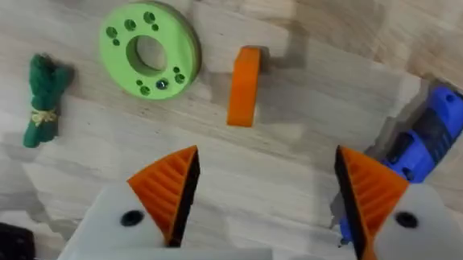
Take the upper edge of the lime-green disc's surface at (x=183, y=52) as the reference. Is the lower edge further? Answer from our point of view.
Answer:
Yes.
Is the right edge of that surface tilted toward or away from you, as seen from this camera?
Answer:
Toward.
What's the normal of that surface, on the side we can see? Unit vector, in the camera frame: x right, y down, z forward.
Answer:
(-0.13, 0.47, -0.88)
